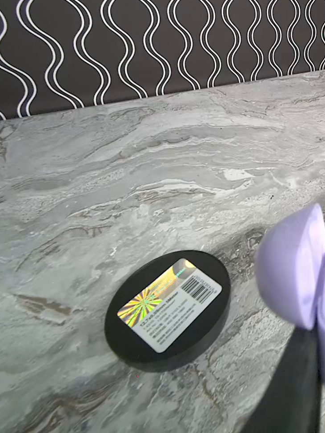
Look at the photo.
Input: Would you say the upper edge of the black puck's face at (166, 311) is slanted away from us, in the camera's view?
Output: yes
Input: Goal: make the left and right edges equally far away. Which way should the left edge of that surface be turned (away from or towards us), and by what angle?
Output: turn it 15 degrees towards us
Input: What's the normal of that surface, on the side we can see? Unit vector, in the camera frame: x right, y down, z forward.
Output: [-0.21, -0.68, -0.70]
